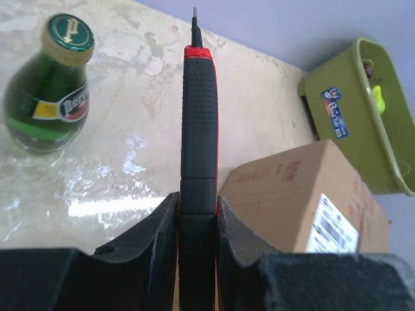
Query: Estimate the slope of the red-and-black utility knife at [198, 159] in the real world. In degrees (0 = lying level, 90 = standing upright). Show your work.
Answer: Ends: upper [201, 8]; lower [195, 310]
Axis, lower to upper (right, down, forward): x=0.02, y=-1.00, z=0.08
Up: x=0.59, y=-0.23, z=-0.77
Result: 11 degrees
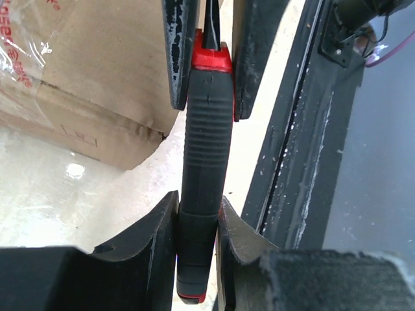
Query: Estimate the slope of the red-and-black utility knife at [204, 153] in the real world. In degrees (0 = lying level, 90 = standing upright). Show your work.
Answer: Ends: lower [193, 303]; upper [216, 0]
Axis, upper to lower (right, down, forward): x=-0.07, y=0.90, z=0.43
Up: x=0.35, y=-0.15, z=-0.92
Result: 34 degrees
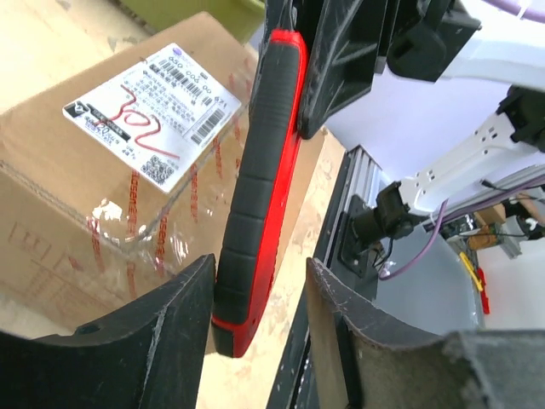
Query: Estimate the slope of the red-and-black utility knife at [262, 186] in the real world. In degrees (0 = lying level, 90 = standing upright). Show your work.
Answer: Ends: upper [297, 7]; lower [229, 356]
Axis, lower to upper (right, down, forward): x=0.19, y=-0.98, z=-0.02
Up: x=0.62, y=-0.44, z=-0.65
Result: 34 degrees
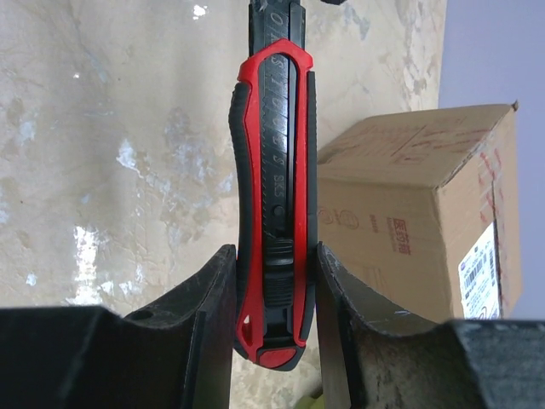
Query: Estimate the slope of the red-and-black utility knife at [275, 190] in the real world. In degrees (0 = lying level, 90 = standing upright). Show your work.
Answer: Ends: upper [272, 0]; lower [279, 370]
Axis, lower to upper (right, down, forward): x=-0.02, y=-0.97, z=-0.24
Up: x=0.64, y=0.10, z=-0.76
Result: 4 degrees
